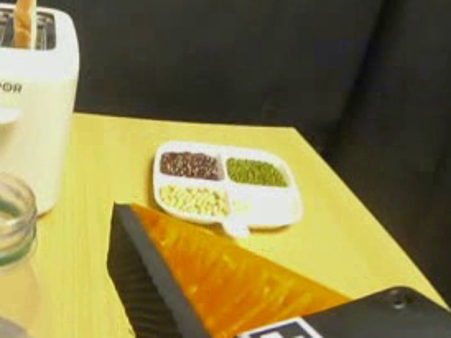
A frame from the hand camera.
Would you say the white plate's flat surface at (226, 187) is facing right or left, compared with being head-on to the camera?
Right
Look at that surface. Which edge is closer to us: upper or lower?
Lower
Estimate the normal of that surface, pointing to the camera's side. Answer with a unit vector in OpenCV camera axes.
(0.29, -0.80, -0.52)
